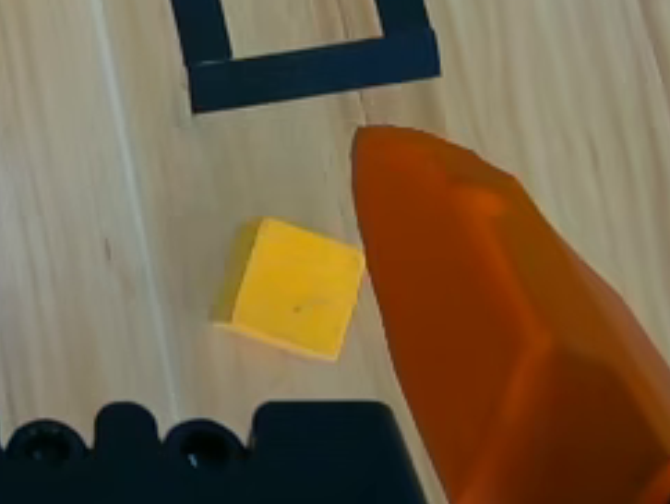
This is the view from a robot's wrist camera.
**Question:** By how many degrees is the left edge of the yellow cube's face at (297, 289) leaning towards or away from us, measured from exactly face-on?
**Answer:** 14 deg towards

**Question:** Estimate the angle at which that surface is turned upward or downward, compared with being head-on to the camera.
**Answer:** 2 deg up

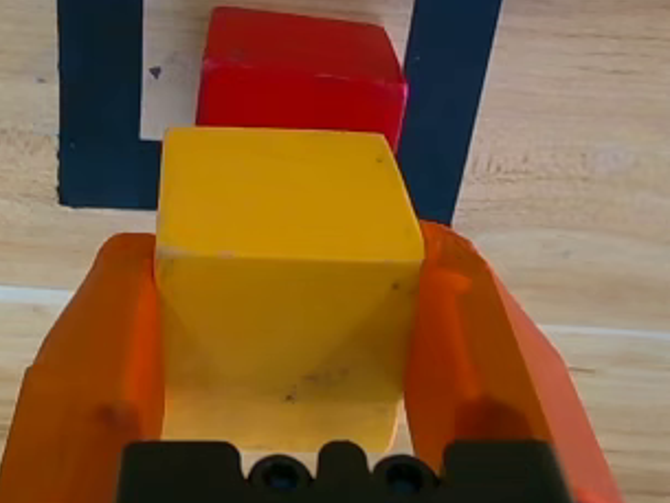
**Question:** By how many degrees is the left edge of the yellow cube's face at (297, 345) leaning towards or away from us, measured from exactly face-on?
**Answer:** 5 deg towards

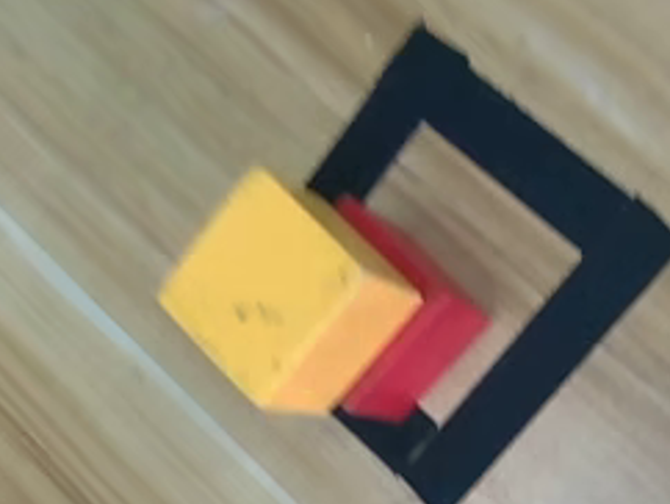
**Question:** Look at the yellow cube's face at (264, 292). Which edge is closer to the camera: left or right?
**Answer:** right

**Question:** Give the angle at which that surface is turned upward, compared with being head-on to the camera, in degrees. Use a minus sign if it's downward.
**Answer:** 10

